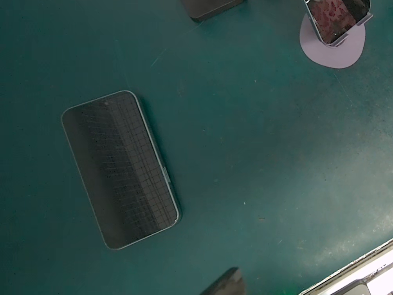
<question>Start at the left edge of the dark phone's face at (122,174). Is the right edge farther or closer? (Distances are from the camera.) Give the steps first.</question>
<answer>Normal (right, down, forward): [-0.40, -0.07, -0.91]
Result: Closer</answer>
